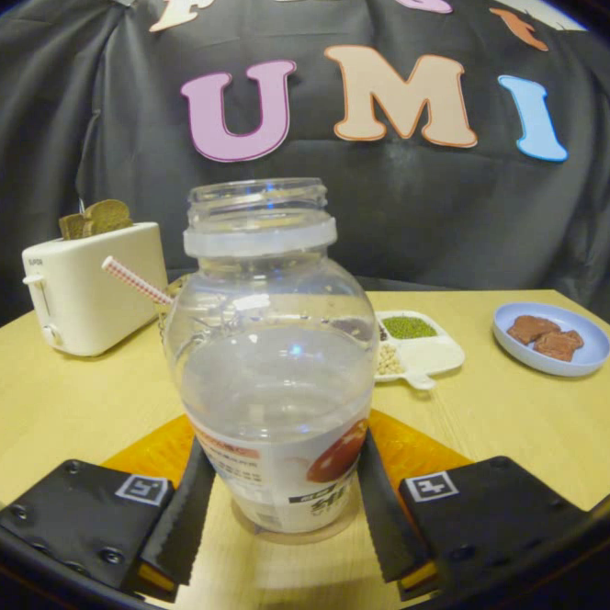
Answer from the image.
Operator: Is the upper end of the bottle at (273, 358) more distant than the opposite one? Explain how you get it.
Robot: Ends: upper (257, 180); lower (296, 532)
Axis, lower to upper (right, down, forward): (-0.07, -0.99, -0.11)
Result: no
